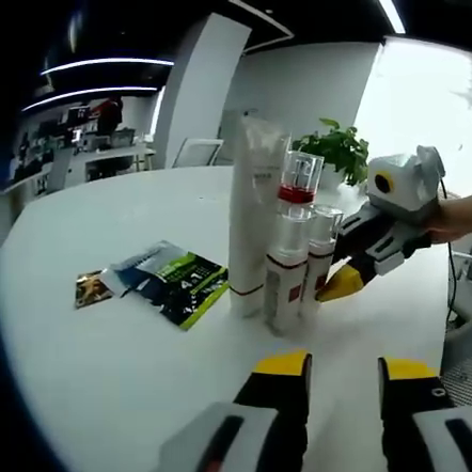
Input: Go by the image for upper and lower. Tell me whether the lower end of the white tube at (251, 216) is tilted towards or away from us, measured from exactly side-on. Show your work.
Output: Ends: lower (246, 315); upper (270, 119)
Axis, upper to lower (right, down, forward): [-0.06, 0.93, 0.36]
Result: Away from us.
